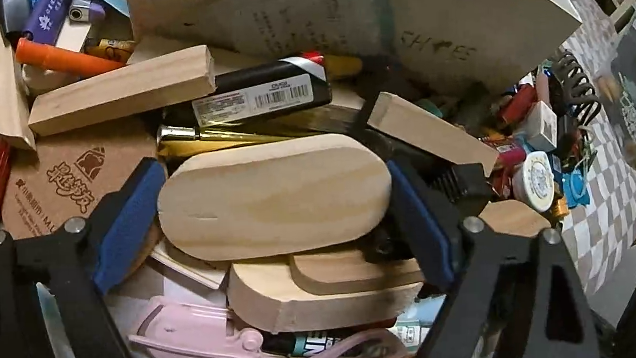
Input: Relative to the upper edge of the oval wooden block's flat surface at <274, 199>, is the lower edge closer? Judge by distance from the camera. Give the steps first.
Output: Normal (right, down, forward): (0.16, 0.36, -0.92)
Result: no
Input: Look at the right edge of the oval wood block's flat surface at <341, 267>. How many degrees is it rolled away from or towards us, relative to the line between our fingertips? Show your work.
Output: Normal (right, down, forward): (0.20, -0.82, -0.54)
Line between the fingertips: (0.99, -0.02, 0.16)
Result: away from us by 8 deg
